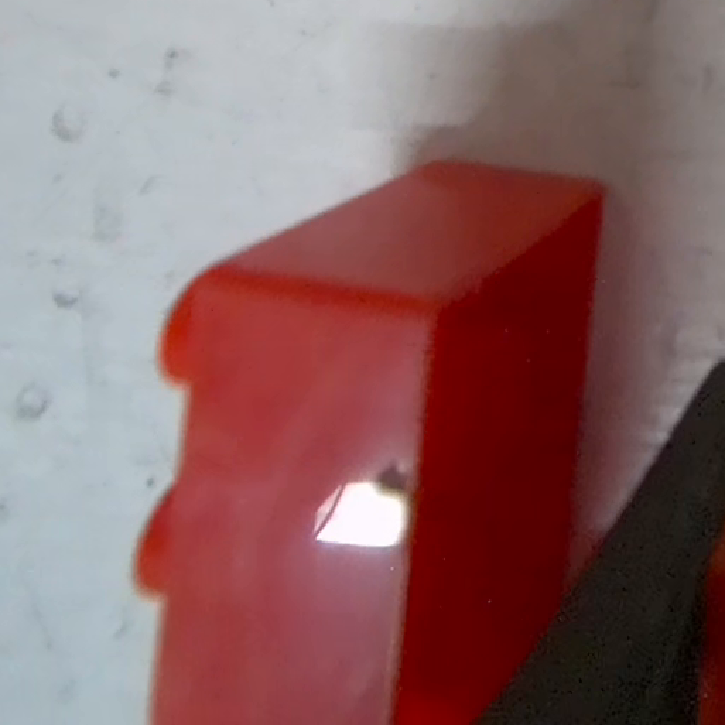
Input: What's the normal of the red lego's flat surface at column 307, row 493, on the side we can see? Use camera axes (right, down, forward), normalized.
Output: x=-0.53, y=0.33, z=-0.78
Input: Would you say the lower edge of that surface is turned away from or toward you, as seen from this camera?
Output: Away
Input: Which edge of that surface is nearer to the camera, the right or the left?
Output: Right
